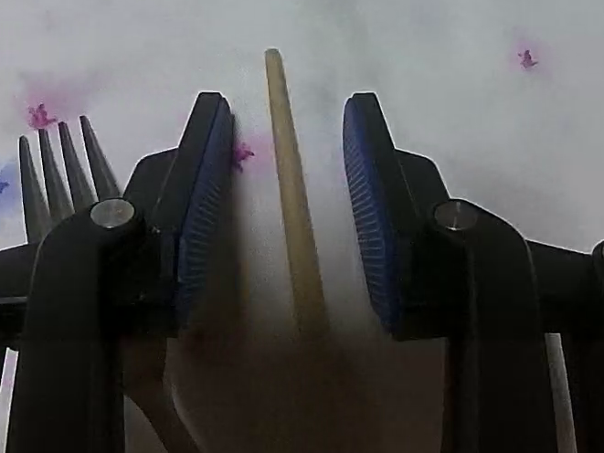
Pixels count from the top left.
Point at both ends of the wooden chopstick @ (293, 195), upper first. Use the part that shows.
(271, 48) and (315, 339)
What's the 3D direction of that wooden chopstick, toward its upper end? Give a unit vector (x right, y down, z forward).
[-0.15, -0.99, -0.02]
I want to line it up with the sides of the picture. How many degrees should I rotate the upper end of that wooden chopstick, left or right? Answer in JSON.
{"turn": "right", "degrees": 9}
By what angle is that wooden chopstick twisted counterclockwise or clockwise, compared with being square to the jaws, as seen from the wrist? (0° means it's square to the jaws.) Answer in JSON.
{"direction": "counterclockwise", "degrees": 11}
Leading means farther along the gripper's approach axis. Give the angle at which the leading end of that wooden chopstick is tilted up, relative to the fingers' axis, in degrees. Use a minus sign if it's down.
49
